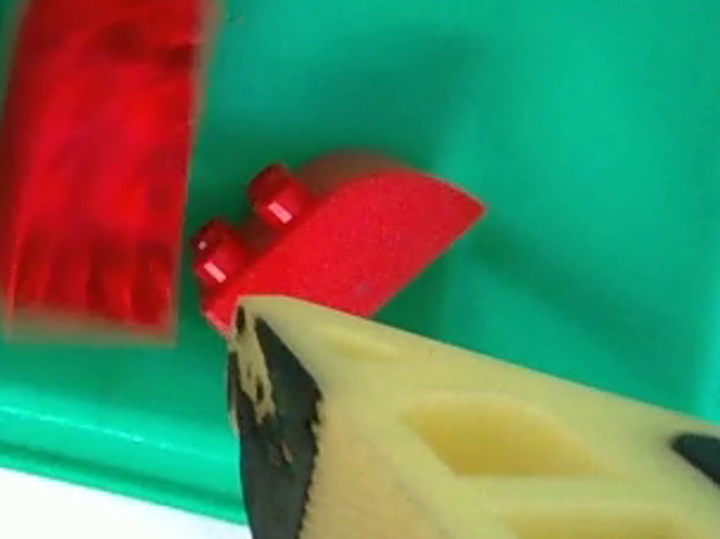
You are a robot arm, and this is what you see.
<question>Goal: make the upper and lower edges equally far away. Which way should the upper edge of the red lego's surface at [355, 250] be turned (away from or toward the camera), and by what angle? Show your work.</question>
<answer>Normal (right, down, forward): x=0.20, y=0.21, z=-0.96
Result: turn it 11 degrees away from the camera</answer>
